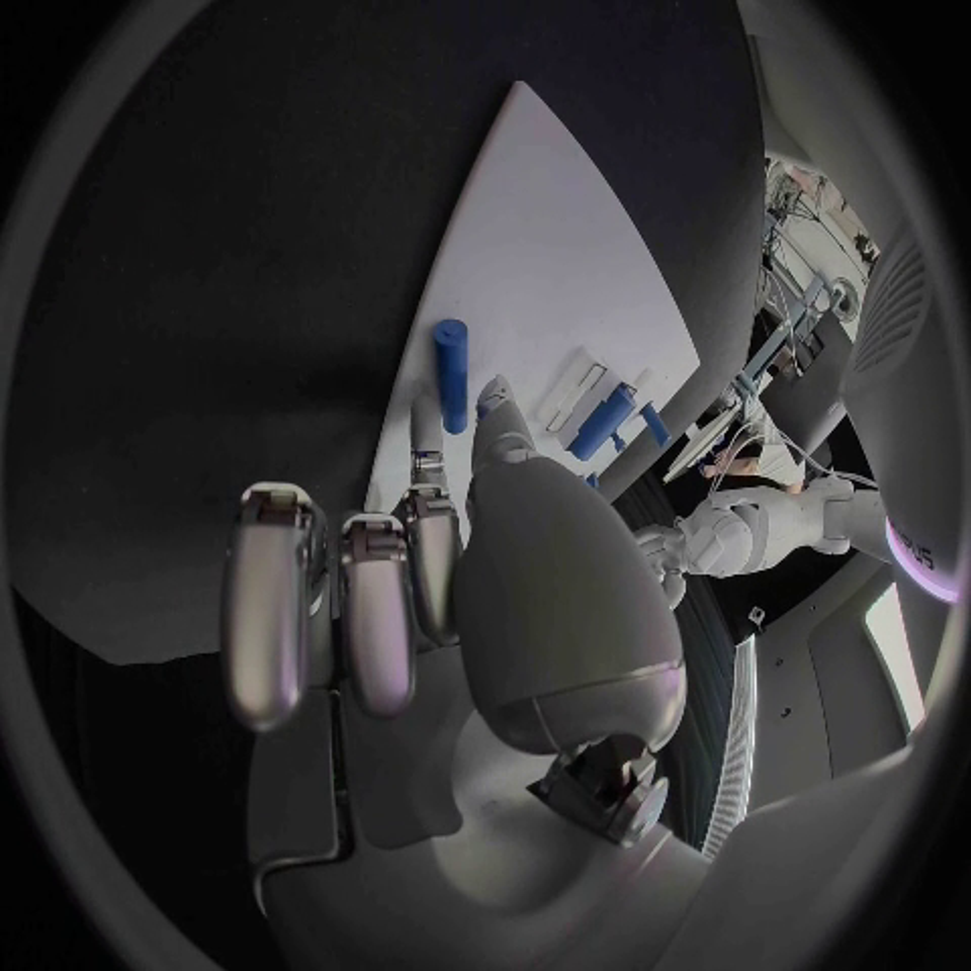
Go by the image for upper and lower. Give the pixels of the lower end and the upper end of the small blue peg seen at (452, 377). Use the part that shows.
(455, 434) and (449, 319)
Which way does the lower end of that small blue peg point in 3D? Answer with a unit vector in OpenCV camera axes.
(-0.04, 0.55, 0.84)
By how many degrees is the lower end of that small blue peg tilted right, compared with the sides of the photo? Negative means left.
3
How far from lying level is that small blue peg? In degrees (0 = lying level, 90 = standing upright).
5 deg.
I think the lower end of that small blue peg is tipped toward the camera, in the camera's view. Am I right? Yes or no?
No.
